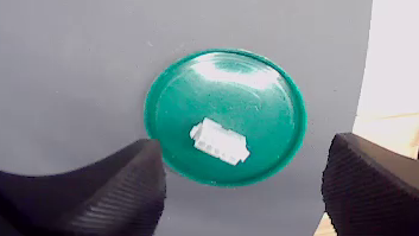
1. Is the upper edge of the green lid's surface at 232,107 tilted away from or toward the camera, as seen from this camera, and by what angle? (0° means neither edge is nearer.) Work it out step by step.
Normal (right, down, forward): [-0.03, 0.25, -0.97]
Result: toward by 12°
